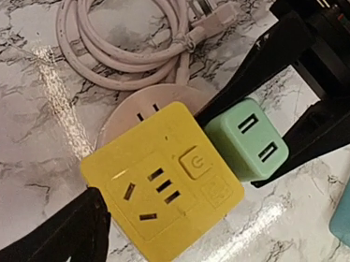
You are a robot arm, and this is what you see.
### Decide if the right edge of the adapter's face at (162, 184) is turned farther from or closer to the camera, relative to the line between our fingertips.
farther

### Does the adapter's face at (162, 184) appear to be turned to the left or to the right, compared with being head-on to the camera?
right

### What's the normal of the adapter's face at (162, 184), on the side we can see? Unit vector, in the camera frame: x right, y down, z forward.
[0.30, -0.15, -0.94]

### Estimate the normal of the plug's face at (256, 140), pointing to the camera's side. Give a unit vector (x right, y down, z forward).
[0.31, -0.14, -0.94]

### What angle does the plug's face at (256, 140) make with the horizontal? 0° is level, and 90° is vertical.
2 deg

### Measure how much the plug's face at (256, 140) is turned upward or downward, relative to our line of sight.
9 deg up

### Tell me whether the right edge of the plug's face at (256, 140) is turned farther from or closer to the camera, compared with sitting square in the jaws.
farther

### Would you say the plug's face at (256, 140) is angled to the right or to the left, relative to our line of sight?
right

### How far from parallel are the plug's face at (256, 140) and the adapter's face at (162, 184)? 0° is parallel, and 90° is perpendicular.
1 deg

